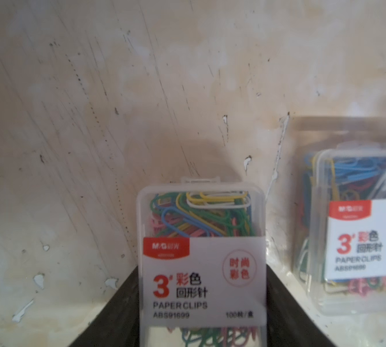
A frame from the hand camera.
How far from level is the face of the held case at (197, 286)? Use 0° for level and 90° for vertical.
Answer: 9°
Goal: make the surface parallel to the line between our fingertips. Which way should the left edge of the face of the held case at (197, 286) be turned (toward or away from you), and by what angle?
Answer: 0°
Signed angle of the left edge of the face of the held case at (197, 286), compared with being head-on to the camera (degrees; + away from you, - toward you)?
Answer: 0
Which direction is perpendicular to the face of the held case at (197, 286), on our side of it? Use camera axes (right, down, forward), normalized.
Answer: [-0.03, 0.03, -1.00]
